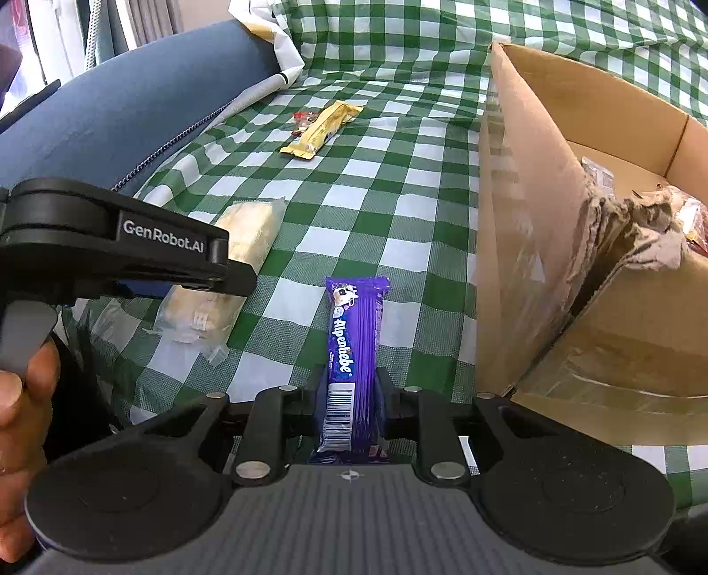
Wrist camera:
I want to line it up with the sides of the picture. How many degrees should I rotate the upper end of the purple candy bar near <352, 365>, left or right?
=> turn it left by 4°
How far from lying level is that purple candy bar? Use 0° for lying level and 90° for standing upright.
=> 2°
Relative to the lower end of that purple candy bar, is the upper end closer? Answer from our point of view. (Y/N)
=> N
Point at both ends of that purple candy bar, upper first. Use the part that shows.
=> <358, 275> and <346, 454>
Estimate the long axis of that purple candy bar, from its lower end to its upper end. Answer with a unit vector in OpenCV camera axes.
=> x=0.06, y=-0.75, z=0.66
